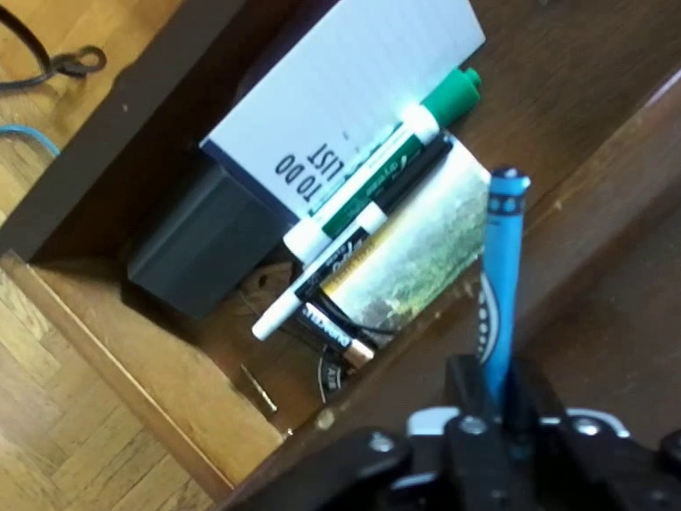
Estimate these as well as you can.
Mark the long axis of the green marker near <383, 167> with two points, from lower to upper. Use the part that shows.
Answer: <296, 256> and <476, 72>
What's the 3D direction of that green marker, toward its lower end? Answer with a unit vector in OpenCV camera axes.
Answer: x=-0.70, y=0.71, z=0.10
